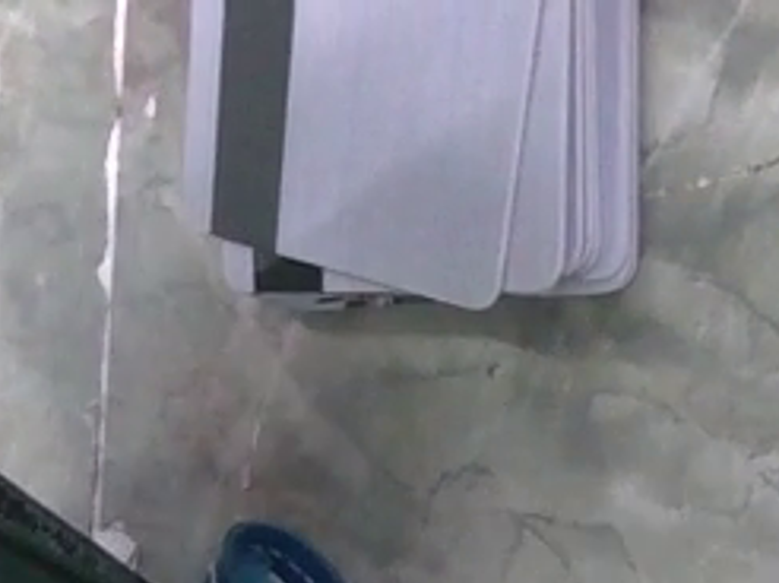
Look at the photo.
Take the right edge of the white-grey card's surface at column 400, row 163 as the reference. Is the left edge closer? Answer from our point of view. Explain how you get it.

Normal (right, down, forward): x=-0.74, y=-0.04, z=-0.67
Result: nope

